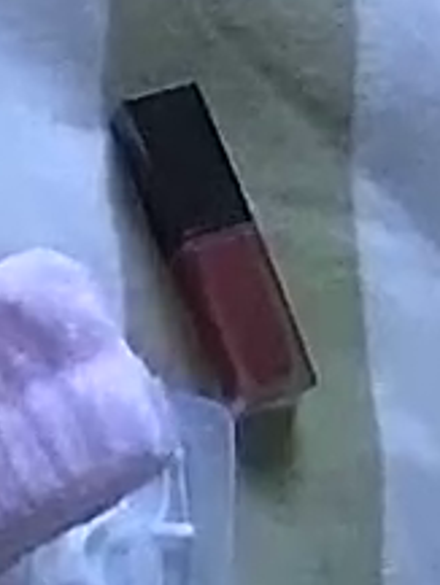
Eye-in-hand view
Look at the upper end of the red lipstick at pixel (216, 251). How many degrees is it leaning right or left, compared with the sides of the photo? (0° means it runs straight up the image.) 20° left.
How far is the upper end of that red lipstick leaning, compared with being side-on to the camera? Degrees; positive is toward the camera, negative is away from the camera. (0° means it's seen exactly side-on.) -10
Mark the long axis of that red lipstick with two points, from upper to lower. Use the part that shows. (155, 92) and (271, 411)
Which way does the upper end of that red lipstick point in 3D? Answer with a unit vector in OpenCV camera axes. (-0.33, -0.93, 0.15)
